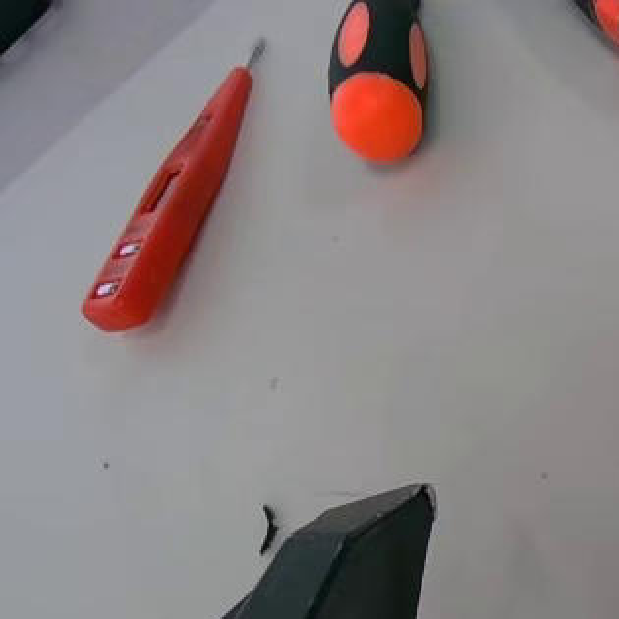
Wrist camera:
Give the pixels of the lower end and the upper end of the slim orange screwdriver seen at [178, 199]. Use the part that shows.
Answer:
[108, 333] and [249, 64]
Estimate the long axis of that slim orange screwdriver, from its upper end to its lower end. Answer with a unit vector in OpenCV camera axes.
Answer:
[-0.31, 0.78, -0.54]
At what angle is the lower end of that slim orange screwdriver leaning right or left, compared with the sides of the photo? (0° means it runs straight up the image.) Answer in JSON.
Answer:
{"direction": "left", "degrees": 28}
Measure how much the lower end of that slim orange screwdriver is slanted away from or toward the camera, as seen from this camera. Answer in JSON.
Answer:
{"direction": "toward", "degrees": 37}
